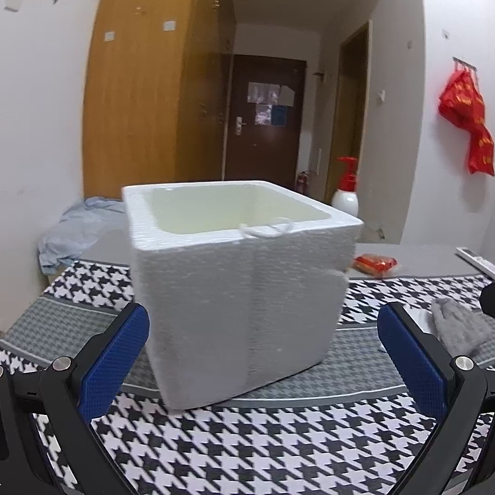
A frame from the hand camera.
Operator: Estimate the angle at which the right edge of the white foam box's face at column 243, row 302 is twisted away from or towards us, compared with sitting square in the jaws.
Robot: 29 deg away from us.
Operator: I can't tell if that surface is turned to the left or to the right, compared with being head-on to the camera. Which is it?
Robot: To the right.
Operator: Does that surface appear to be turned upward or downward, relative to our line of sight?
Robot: Downward.
